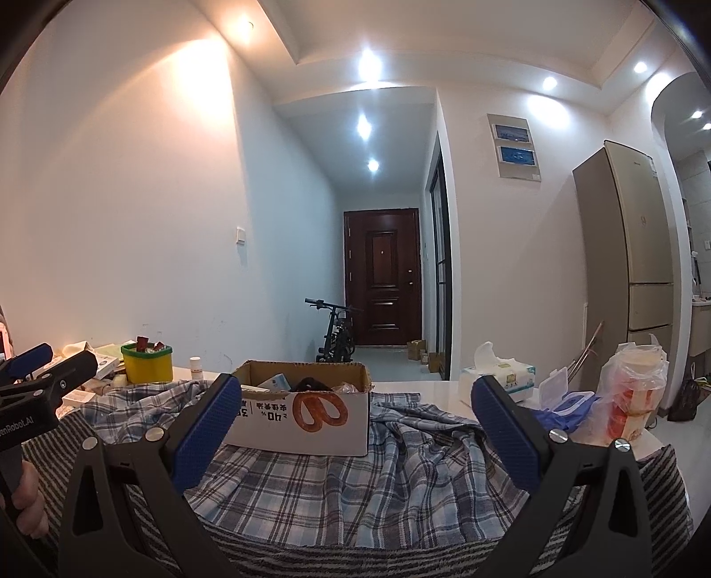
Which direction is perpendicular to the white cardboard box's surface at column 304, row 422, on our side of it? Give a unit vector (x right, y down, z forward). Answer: [-0.05, -0.03, -1.00]
